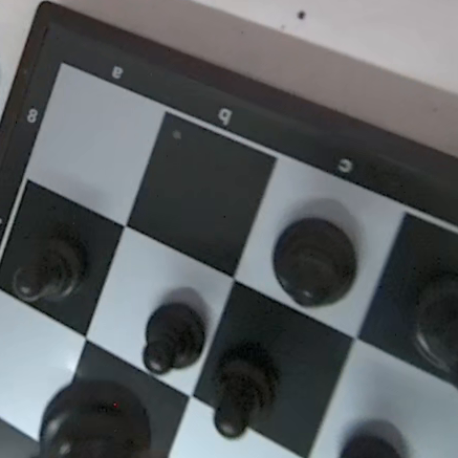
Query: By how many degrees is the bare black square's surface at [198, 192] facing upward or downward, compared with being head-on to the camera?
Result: downward by 5°
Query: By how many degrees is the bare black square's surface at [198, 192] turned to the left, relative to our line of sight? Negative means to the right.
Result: 12
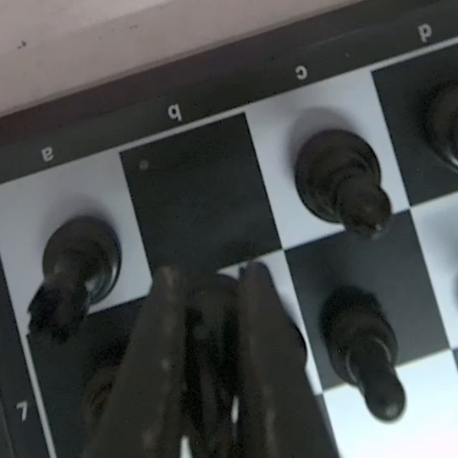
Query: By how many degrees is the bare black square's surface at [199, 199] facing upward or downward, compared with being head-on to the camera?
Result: downward by 16°
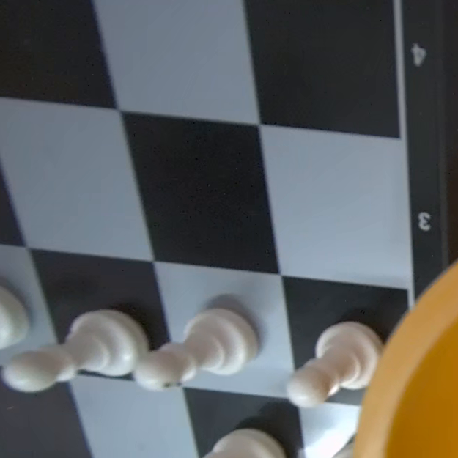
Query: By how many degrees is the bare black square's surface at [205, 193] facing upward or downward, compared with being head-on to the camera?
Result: downward by 10°
